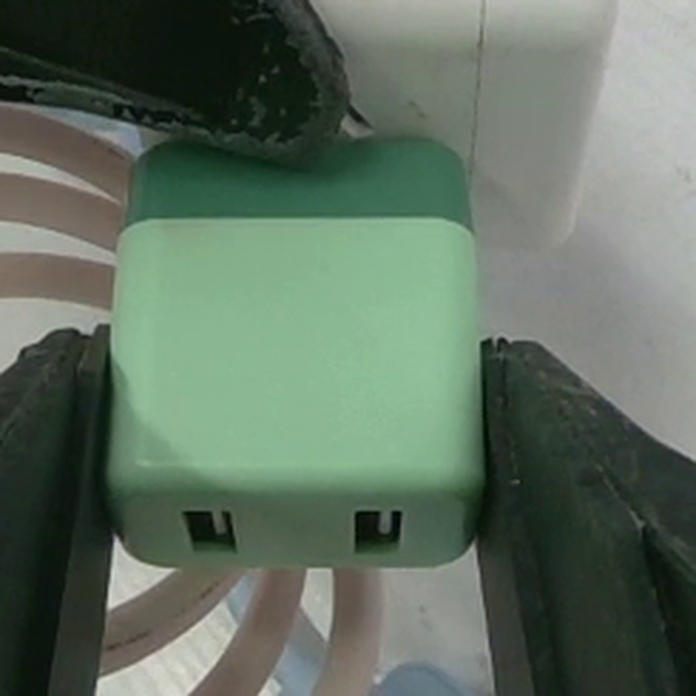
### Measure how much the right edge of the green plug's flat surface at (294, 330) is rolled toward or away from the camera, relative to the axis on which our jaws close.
1° toward

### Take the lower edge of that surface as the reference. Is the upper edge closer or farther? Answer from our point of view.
Farther

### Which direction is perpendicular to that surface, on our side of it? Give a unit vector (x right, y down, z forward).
x=0.01, y=-0.42, z=-0.91

